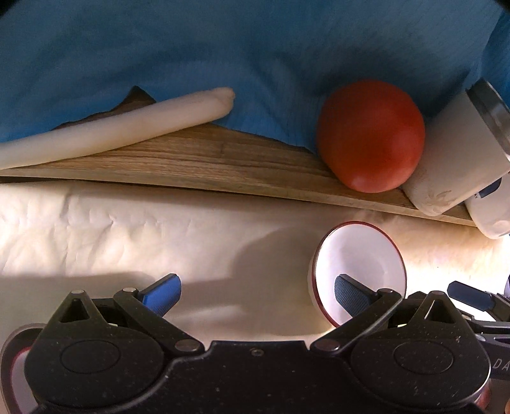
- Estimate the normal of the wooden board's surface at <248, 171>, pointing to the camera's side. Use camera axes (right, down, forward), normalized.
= x=0.18, y=-0.37, z=-0.91
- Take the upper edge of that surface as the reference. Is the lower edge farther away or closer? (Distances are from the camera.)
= closer
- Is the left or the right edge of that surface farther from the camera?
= right
